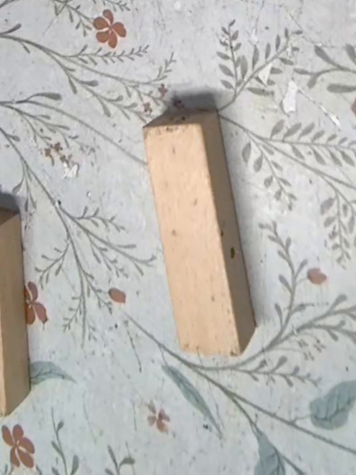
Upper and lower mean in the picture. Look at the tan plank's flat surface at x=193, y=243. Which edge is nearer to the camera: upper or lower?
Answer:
the upper edge
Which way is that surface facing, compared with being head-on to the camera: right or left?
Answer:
left
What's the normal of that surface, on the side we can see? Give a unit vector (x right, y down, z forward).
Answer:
x=-0.47, y=0.43, z=-0.77
